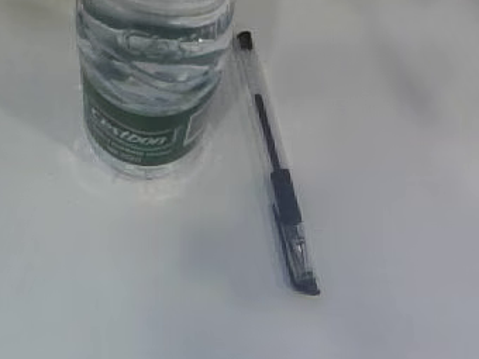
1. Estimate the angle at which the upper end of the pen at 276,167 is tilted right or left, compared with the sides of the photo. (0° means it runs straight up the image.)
left by 14 degrees
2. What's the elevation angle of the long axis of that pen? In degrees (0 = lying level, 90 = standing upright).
3 degrees
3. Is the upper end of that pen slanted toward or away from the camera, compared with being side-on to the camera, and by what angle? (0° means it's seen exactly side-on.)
away by 24 degrees
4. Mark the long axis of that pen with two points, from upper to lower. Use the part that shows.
243,31 and 307,297
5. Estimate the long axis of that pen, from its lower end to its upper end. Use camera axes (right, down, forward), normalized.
[-0.20, -0.90, 0.39]
